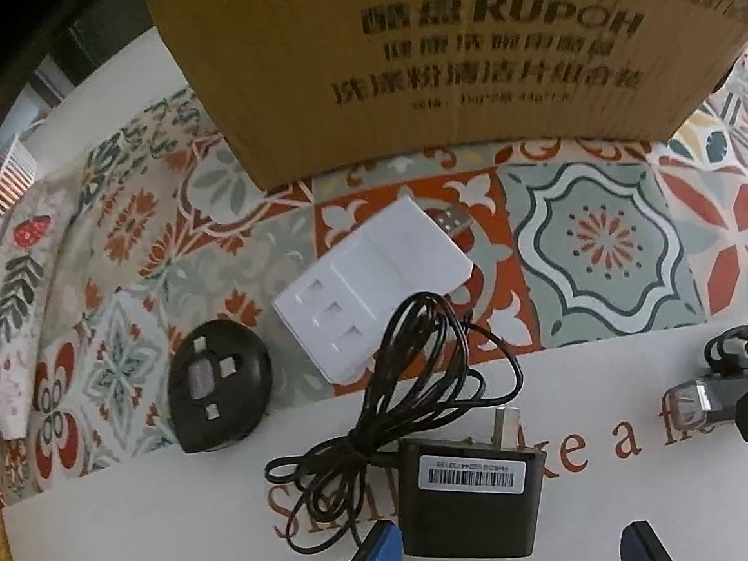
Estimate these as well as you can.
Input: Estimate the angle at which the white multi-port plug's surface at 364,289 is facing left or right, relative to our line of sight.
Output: left by 13 degrees
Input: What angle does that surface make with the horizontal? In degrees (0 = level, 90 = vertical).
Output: 1 degree
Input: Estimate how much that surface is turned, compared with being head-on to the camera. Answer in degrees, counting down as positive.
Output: -20
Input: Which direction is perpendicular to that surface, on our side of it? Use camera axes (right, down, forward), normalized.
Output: x=-0.19, y=-0.35, z=-0.92
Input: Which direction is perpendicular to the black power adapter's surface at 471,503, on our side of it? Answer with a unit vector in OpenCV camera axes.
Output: x=-0.11, y=-0.23, z=-0.97
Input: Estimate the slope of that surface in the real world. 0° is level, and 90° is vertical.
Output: 10 degrees
